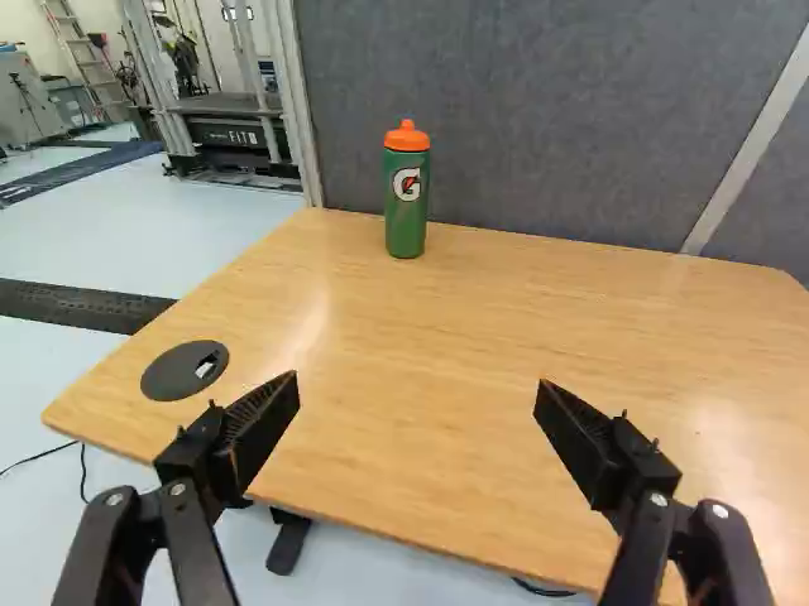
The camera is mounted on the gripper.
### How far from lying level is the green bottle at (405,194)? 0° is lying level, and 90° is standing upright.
88°

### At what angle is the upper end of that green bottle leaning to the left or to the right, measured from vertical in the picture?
1° to the right

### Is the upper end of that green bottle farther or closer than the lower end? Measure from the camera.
closer

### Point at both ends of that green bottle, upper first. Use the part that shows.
(406,119) and (404,258)

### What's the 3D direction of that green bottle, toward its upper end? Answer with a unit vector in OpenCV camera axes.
(0.01, -0.79, -0.62)

